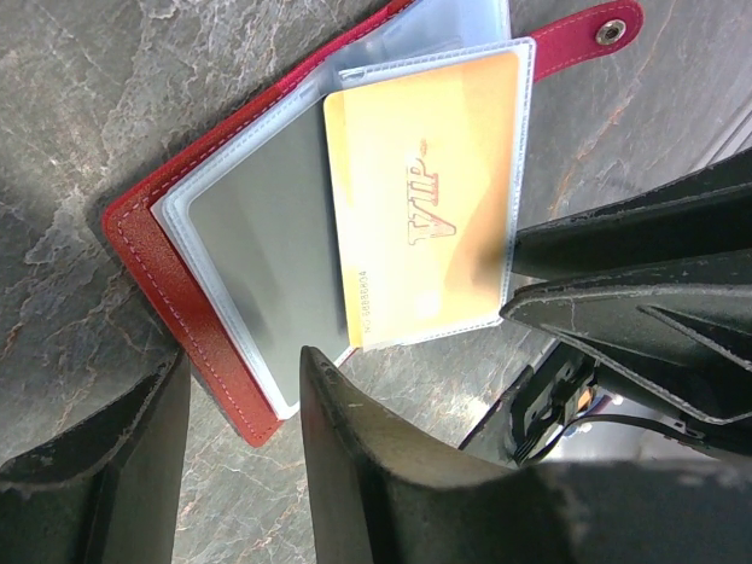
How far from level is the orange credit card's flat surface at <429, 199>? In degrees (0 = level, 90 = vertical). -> 28°.
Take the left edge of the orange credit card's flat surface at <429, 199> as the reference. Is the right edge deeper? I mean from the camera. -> Yes.
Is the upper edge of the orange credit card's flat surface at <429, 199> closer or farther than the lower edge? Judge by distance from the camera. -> Closer.
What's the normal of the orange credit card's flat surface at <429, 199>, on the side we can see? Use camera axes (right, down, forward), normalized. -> [0.35, 0.49, -0.80]
